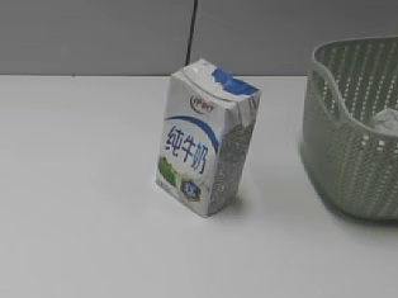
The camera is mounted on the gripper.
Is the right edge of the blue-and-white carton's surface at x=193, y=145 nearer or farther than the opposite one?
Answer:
Nearer.
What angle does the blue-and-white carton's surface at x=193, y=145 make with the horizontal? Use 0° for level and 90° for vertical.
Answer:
85°.
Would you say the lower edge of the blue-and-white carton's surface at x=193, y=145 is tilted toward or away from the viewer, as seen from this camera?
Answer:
Away.
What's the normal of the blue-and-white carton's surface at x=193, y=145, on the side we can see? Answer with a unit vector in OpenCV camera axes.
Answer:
(-0.72, 0.25, -0.65)
